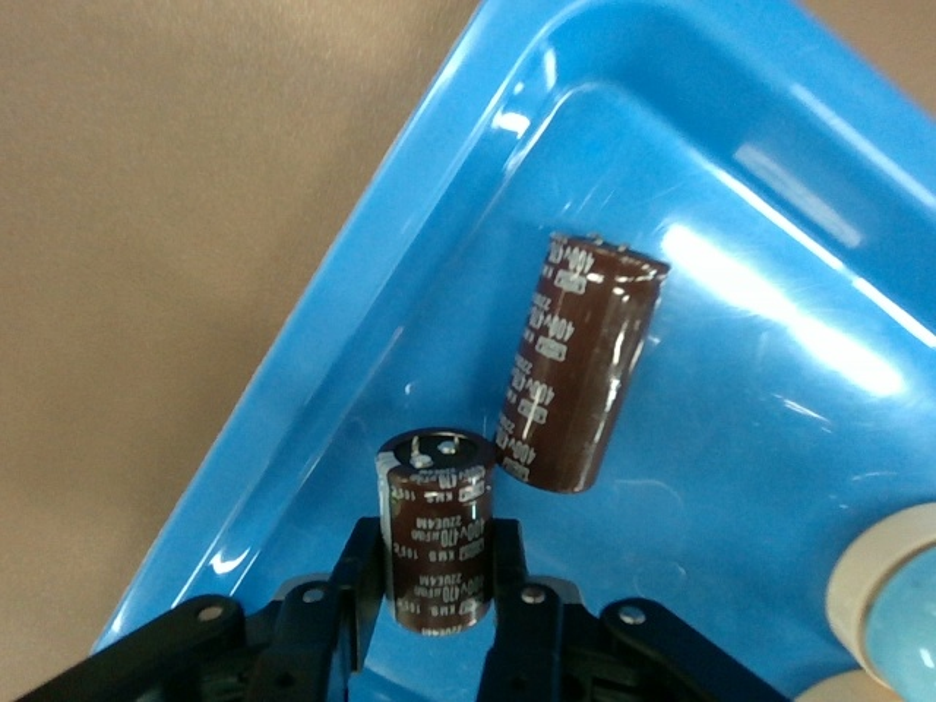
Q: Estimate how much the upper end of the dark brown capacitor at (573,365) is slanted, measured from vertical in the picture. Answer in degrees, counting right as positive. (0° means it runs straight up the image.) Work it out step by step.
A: Ends: upper (613,242); lower (534,485)
Result: 18
